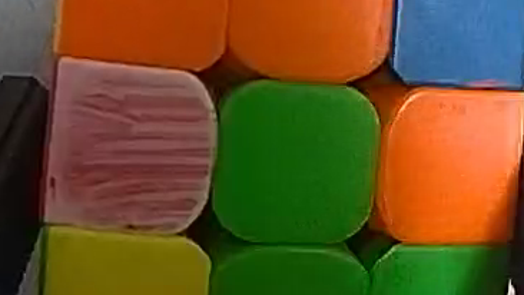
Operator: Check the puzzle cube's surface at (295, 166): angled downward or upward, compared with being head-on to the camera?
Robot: Down.
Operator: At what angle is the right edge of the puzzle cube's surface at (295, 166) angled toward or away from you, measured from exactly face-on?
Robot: 13 degrees away.
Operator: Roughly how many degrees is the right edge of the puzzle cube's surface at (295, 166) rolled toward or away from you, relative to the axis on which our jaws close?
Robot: 10 degrees away.
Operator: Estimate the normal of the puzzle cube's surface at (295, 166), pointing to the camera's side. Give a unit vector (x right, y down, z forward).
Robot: (0.19, 0.14, -0.97)
